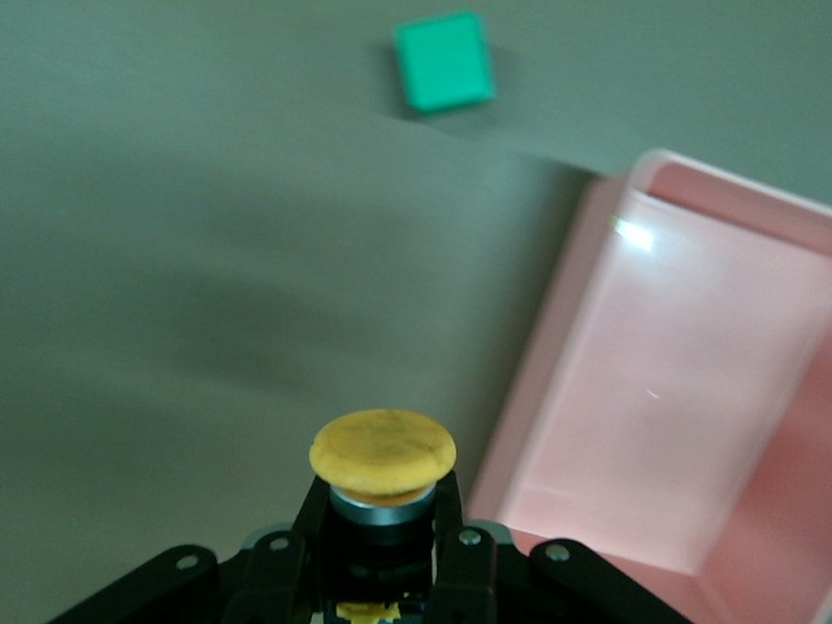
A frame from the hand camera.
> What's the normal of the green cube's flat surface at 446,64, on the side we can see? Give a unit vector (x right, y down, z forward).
(0.00, 0.27, -0.96)
